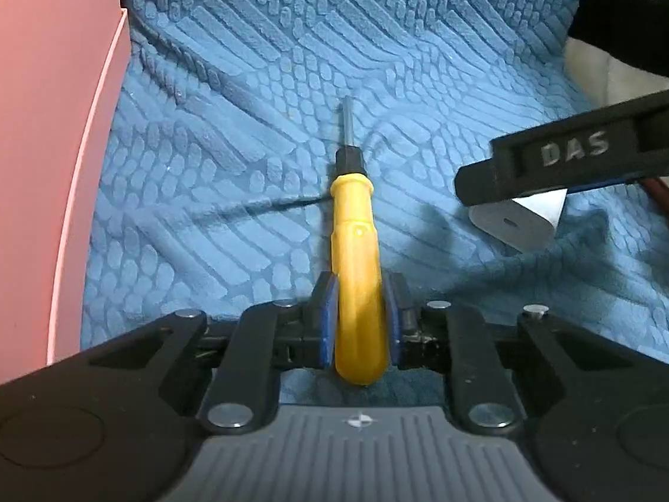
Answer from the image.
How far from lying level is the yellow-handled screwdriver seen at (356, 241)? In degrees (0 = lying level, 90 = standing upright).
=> 10 deg
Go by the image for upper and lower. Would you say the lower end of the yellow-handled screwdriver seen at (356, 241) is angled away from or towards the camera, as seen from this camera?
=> towards the camera
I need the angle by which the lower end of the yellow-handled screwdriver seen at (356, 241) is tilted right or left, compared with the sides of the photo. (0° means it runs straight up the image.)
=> right by 4 deg
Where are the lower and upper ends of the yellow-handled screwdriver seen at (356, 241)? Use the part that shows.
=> (367, 385) and (346, 97)
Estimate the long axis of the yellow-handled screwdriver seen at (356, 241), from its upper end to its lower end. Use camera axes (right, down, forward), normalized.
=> x=0.02, y=0.74, z=-0.67
